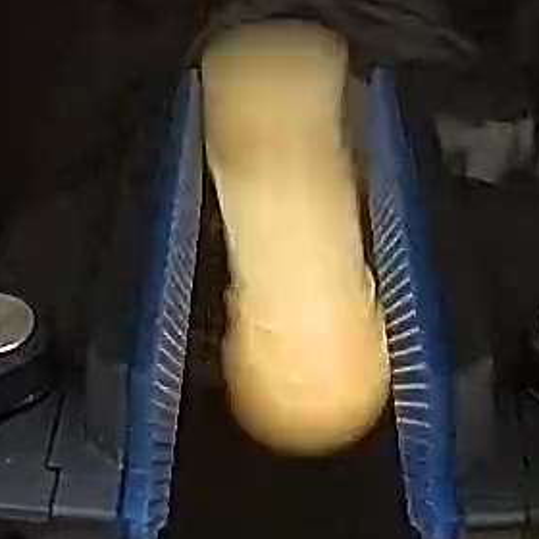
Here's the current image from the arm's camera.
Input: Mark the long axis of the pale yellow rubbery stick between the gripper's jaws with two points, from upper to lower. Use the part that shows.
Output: (259, 20) and (331, 454)
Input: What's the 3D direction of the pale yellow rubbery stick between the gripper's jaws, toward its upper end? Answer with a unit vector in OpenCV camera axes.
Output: [-0.12, -0.86, 0.50]
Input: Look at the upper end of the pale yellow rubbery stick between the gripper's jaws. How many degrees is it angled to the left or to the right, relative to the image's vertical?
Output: left by 10°
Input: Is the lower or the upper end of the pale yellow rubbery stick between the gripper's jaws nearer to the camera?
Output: lower
